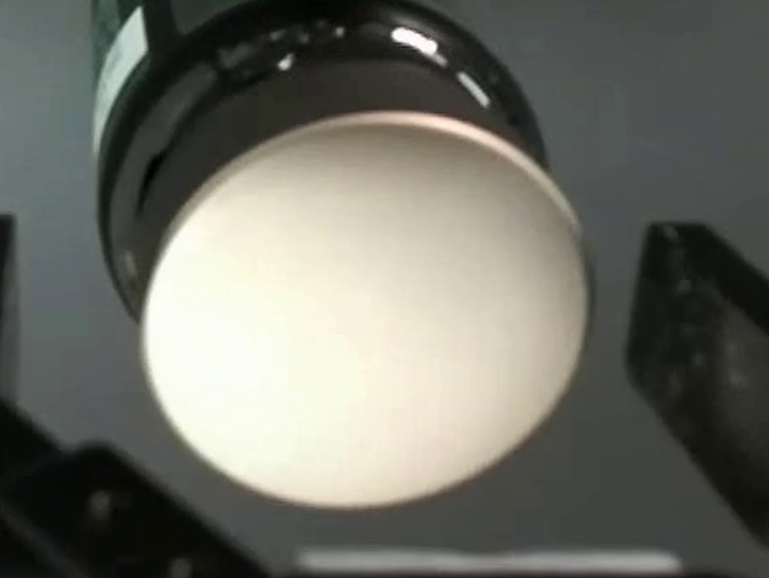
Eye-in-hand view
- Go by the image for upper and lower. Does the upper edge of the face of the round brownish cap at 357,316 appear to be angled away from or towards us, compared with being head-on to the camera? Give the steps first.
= Normal (right, down, forward): (0.16, 0.50, -0.85)
Result: Towards us
